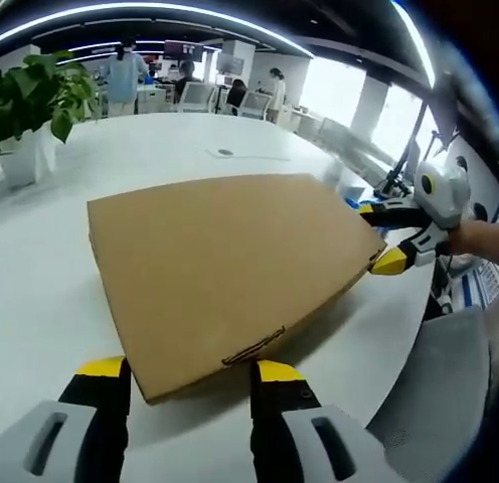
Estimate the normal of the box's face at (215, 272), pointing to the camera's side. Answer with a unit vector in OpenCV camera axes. x=0.30, y=-0.69, z=-0.65
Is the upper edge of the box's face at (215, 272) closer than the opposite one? No.
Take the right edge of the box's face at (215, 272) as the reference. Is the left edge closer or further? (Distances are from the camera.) Closer.
